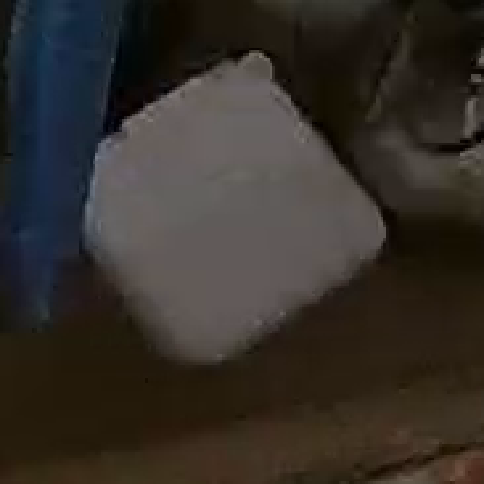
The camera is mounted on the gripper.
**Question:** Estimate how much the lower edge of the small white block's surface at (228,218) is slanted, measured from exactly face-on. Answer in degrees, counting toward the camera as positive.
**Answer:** -2

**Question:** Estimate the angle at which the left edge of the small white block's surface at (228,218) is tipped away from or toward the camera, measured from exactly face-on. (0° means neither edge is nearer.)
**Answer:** 5° toward.

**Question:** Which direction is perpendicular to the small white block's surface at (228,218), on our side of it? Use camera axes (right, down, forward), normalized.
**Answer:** x=0.09, y=0.05, z=-0.99

